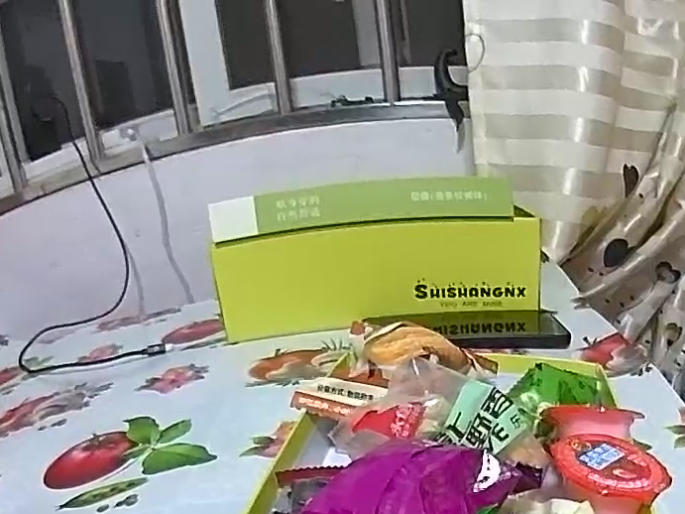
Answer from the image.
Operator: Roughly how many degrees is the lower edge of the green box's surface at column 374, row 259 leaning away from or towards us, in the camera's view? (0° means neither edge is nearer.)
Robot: Away from us by 12 degrees.
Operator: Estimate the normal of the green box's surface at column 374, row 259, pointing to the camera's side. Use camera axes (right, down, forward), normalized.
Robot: x=-0.02, y=0.21, z=-0.98
